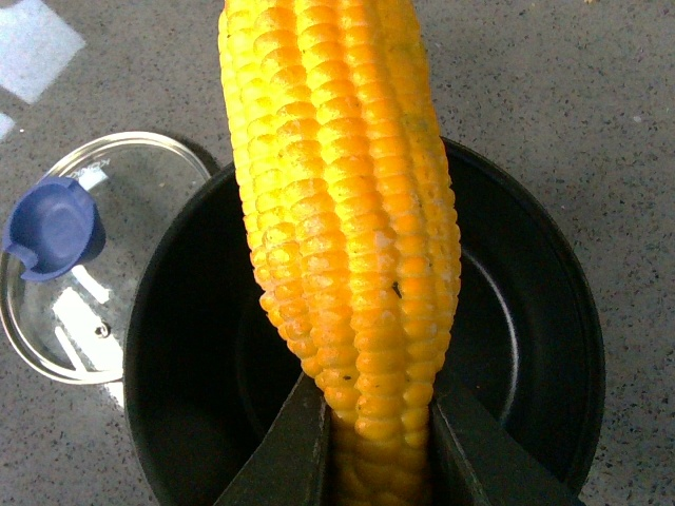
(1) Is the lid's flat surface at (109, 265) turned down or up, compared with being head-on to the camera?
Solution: Up.
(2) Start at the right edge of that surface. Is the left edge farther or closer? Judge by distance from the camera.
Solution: Farther.
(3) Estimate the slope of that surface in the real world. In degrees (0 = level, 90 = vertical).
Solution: 1°.
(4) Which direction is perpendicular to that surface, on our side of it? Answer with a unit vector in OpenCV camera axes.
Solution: (-0.20, -0.27, -0.94)
